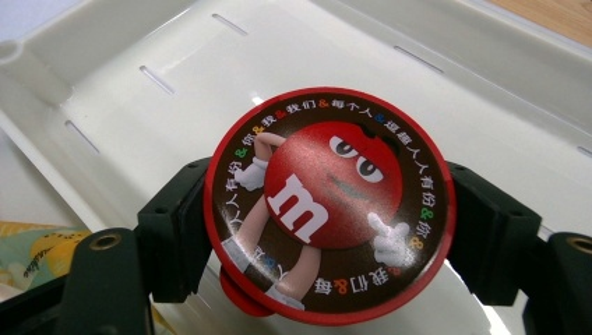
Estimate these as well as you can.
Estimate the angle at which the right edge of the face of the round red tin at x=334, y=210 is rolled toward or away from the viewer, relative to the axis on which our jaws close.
toward by 1°
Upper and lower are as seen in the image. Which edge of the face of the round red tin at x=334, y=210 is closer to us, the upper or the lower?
lower
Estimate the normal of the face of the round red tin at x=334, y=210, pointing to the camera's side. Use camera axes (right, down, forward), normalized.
(0.00, -0.39, -0.92)
